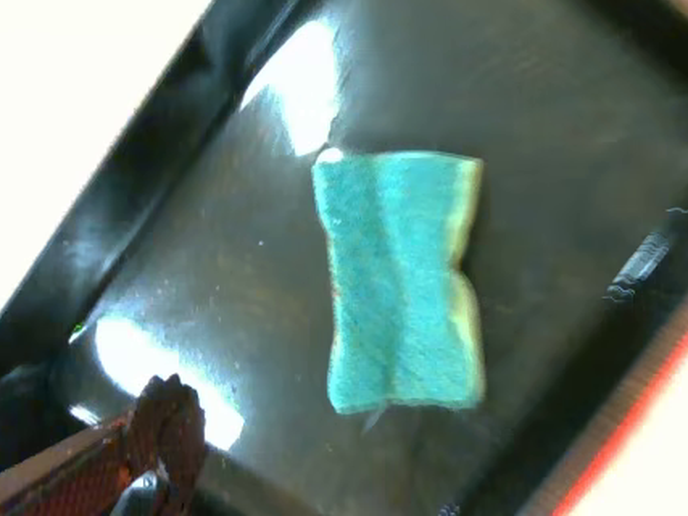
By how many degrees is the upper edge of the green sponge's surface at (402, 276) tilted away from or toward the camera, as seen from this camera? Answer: 6 degrees toward the camera.
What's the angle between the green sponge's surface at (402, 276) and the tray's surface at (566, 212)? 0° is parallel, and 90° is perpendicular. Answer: 5 degrees.
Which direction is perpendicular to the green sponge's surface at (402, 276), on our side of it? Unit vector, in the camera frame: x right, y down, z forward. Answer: [-0.17, 0.07, -0.98]
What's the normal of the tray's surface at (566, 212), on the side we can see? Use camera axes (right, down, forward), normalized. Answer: [-0.19, 0.16, -0.97]
